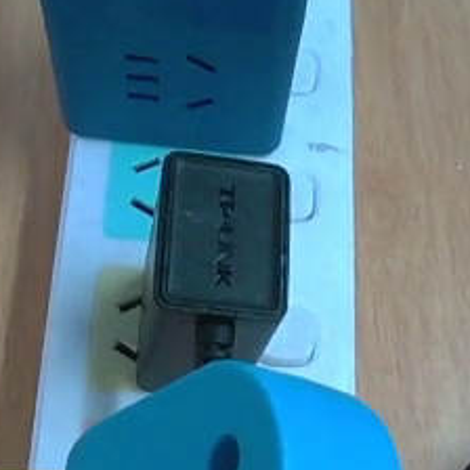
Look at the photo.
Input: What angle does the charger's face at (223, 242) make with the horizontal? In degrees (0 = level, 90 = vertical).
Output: 4°
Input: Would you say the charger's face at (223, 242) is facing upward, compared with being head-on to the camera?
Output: yes
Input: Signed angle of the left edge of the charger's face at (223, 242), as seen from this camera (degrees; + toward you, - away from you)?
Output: 2
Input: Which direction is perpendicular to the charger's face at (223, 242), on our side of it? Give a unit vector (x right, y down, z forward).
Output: (0.04, -0.48, -0.88)
